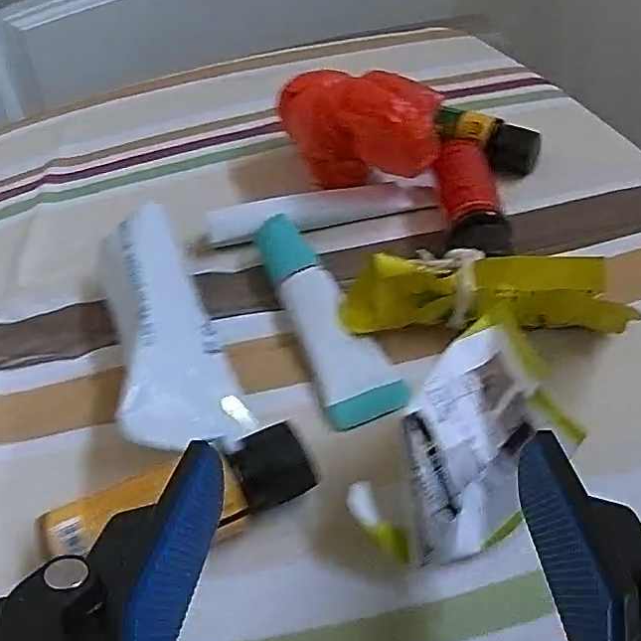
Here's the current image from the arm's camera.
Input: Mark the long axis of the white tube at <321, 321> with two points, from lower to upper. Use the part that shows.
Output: <375, 422> and <268, 219>
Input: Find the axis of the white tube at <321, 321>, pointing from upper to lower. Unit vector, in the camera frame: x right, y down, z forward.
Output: x=0.37, y=0.71, z=-0.60
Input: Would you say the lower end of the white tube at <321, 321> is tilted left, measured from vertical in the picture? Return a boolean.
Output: false
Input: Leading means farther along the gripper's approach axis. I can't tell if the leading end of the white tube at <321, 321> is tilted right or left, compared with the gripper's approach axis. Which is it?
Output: left
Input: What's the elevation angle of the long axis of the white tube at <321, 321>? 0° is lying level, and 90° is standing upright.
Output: 8 deg
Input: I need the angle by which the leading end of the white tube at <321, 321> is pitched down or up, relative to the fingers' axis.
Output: 33 deg up
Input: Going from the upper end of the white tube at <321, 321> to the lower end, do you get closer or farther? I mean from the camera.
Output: closer
